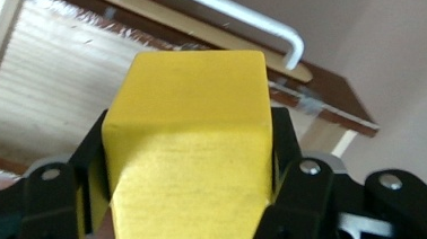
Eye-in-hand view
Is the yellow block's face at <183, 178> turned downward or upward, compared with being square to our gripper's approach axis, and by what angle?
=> 7 degrees downward
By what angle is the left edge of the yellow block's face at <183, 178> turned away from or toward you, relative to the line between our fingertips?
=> 2 degrees away from me
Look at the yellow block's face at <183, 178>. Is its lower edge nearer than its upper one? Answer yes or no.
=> no
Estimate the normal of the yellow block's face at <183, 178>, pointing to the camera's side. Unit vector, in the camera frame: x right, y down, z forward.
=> x=-0.05, y=0.54, z=-0.84
